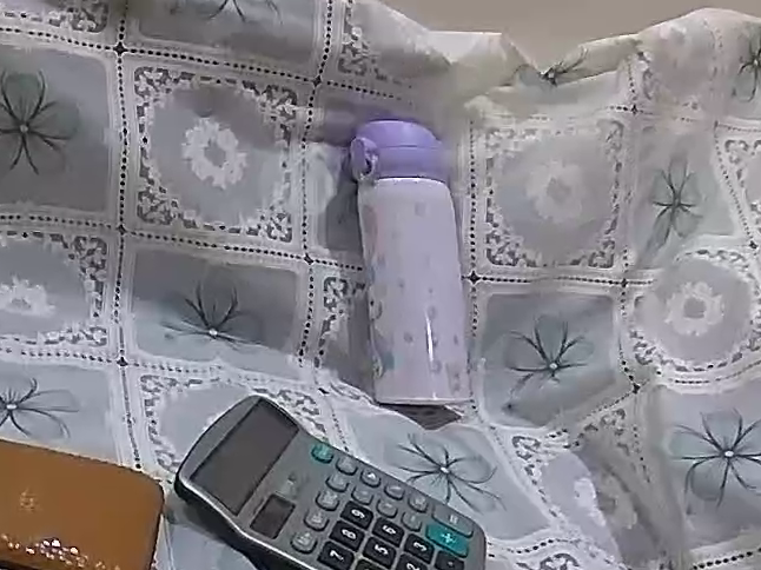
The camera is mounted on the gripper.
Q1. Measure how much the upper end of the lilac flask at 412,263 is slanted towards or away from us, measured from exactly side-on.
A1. 8 degrees away from us

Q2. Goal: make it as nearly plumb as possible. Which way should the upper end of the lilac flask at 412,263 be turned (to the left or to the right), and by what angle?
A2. turn it 29 degrees to the right

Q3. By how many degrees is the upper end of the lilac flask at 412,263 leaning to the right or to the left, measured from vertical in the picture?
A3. 6 degrees to the left

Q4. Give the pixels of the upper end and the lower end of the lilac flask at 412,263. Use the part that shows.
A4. 393,119 and 424,408

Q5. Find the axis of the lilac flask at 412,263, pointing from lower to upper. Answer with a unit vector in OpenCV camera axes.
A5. (-0.05, -0.99, 0.11)

